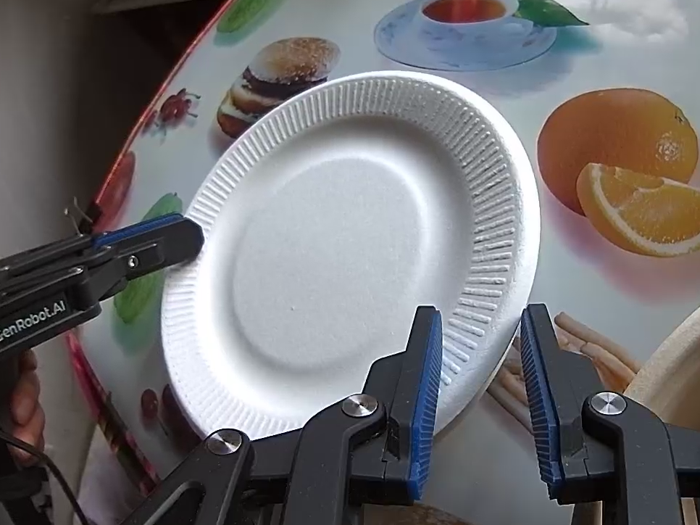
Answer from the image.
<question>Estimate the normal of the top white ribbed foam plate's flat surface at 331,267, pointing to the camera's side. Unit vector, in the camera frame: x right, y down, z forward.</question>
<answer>[-0.52, -0.32, -0.79]</answer>
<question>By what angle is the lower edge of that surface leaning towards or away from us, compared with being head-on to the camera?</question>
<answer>towards by 22 degrees</answer>
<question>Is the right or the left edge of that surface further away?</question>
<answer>left</answer>
